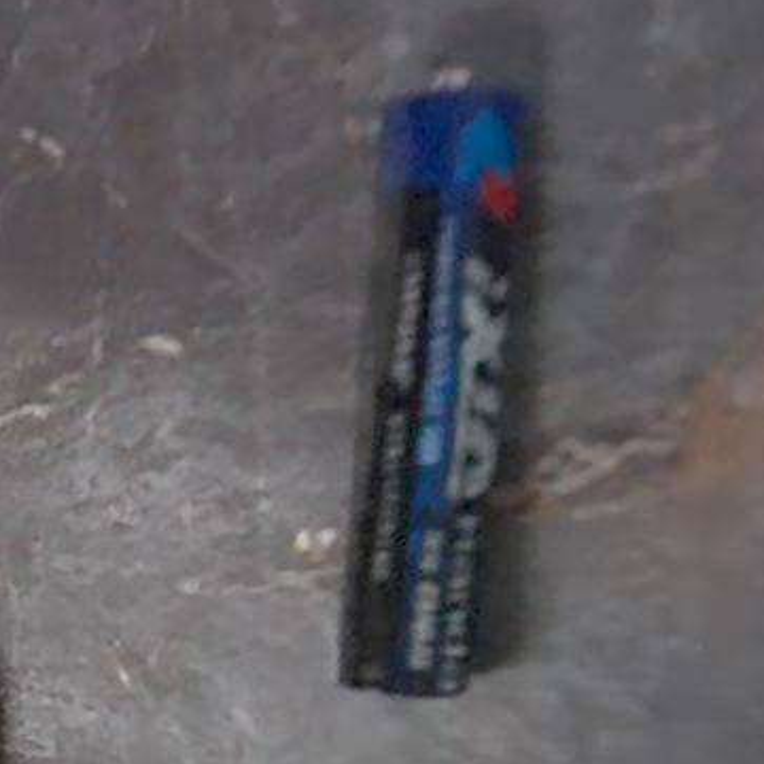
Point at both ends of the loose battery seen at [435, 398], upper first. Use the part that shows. [473, 72] and [401, 696]
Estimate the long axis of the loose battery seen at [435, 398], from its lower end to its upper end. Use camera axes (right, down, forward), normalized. x=0.07, y=-1.00, z=0.03
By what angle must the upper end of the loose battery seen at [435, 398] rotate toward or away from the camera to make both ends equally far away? Turn it 1 degree toward the camera
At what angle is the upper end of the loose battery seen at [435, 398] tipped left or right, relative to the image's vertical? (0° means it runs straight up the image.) 7 degrees right
